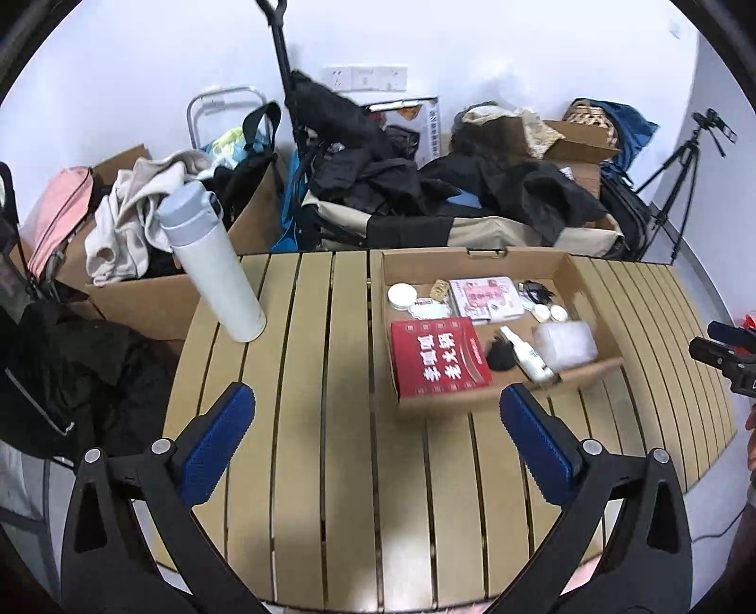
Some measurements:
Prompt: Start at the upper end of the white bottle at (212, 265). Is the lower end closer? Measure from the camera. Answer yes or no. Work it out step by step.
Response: Ends: lower (253, 339); upper (178, 188)
Axis, upper to lower (right, down, forward): x=-0.03, y=0.60, z=0.80
Result: no

